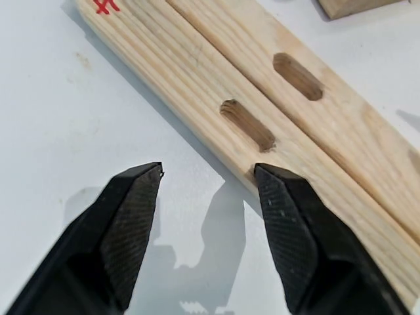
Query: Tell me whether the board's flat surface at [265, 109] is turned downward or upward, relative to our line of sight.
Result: up
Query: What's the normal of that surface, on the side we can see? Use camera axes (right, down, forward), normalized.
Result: (0.01, -0.16, -0.99)
